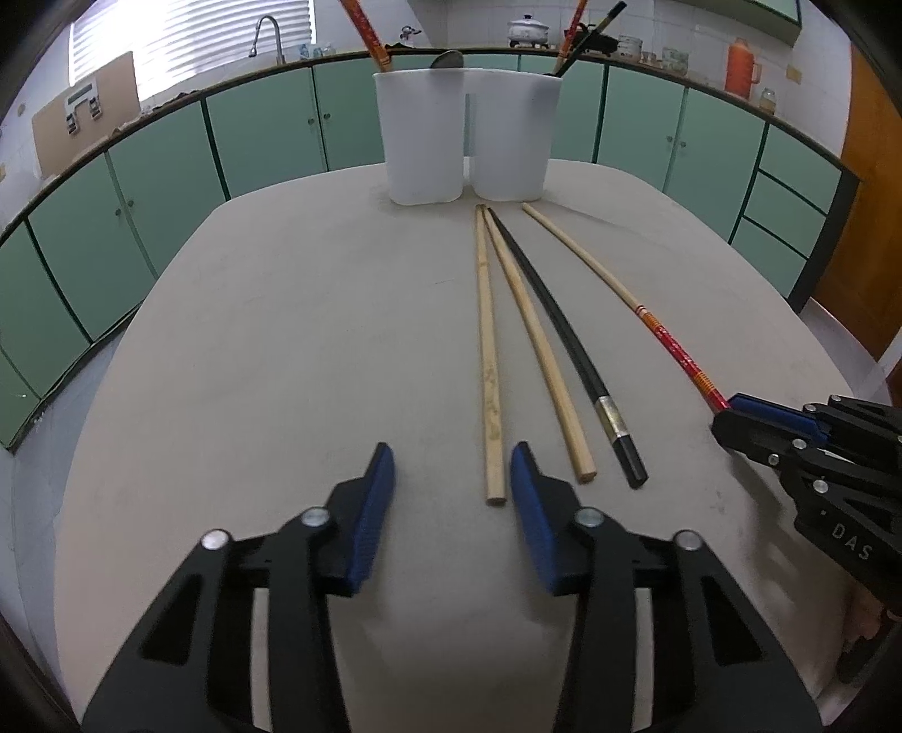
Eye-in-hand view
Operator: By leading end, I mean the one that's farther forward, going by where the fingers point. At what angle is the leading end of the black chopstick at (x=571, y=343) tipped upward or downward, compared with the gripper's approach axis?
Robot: 33° up
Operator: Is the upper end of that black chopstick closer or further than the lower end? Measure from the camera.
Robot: further
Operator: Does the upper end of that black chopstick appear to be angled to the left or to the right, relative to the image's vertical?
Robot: left
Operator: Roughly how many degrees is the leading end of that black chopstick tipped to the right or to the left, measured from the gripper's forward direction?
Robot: 11° left
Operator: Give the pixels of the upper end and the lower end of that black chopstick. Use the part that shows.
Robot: (x=487, y=207) and (x=640, y=486)
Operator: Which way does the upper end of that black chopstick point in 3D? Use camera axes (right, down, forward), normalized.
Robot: (-0.16, -0.73, 0.66)
